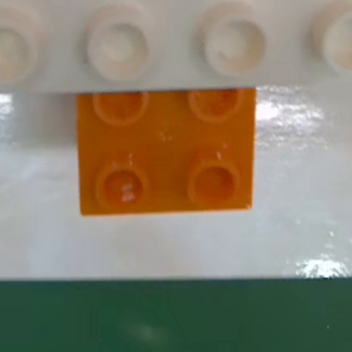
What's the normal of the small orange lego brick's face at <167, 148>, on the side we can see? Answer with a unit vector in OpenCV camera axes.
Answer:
(0.07, 0.50, -0.86)
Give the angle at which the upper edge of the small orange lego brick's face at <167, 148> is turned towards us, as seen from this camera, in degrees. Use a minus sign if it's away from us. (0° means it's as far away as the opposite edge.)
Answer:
28
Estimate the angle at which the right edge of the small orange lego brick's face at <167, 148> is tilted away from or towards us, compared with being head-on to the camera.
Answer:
Away by 4 degrees
